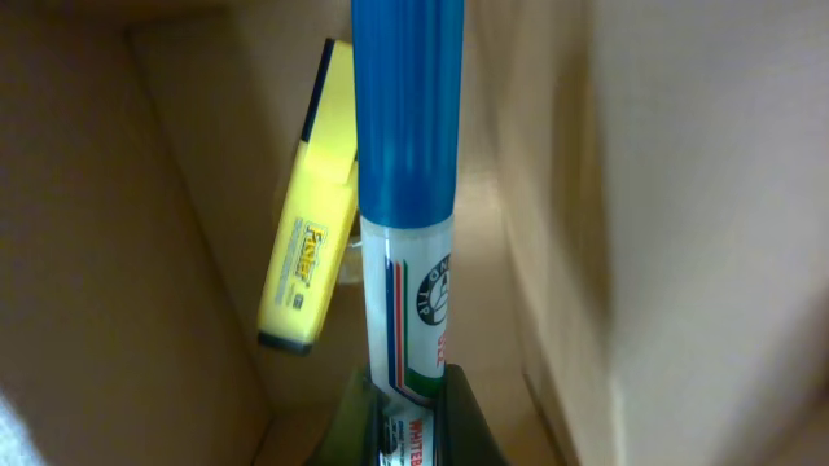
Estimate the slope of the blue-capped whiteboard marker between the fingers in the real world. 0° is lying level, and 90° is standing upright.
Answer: 2°
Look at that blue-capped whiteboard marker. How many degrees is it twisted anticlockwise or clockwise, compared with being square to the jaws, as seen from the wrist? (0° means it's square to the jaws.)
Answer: 0°
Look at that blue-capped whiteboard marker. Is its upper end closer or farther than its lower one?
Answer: closer
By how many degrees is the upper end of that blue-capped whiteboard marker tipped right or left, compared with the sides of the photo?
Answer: 0°
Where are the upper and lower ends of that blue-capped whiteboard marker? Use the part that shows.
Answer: (x=406, y=0) and (x=407, y=465)
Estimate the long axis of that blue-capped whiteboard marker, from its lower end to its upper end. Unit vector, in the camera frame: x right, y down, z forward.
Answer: [0.00, -0.94, -0.35]
